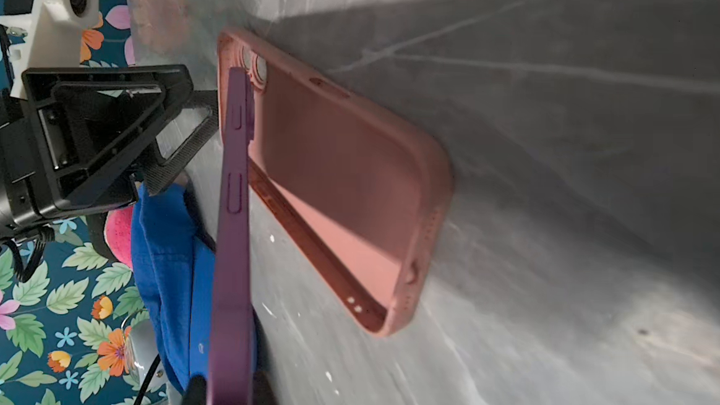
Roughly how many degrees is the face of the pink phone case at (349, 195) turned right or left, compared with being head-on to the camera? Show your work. Normal (right, down, forward): (-0.77, 0.21, -0.60)
Result: Left by 53 degrees.
